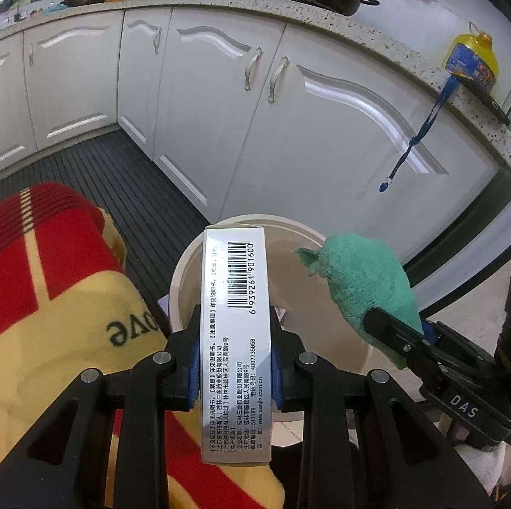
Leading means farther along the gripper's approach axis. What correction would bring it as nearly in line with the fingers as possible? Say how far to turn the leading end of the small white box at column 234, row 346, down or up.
Turn it down by 55 degrees
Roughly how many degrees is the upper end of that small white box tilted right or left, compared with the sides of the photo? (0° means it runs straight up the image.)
0 degrees
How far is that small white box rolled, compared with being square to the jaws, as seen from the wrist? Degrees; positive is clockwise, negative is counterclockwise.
-1
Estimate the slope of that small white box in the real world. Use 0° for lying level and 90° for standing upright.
14 degrees
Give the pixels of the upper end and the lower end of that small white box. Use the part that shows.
column 233, row 225 and column 235, row 464
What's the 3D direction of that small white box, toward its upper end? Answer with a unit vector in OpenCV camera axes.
x=-0.04, y=-0.94, z=0.35
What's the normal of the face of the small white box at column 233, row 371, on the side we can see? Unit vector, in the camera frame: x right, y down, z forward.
x=0.11, y=-0.35, z=-0.93
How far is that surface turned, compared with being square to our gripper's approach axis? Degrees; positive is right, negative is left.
1
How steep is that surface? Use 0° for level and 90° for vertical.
20 degrees
